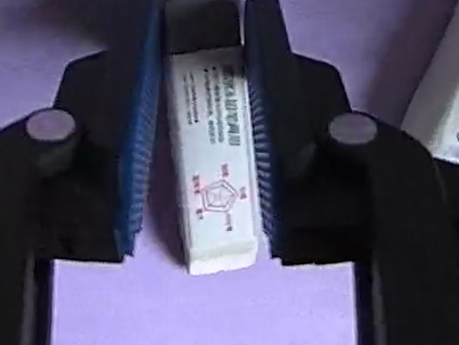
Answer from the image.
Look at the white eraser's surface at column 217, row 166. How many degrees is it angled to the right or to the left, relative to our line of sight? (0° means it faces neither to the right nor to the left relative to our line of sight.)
To the right by 11 degrees.

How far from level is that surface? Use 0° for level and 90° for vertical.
1 degree.

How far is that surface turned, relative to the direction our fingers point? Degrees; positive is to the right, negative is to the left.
10

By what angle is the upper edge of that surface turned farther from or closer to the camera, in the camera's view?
Closer to the camera by 18 degrees.

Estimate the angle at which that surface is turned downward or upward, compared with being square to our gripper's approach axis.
Upward by 26 degrees.

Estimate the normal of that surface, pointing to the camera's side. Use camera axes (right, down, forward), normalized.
[0.20, 0.32, -0.93]

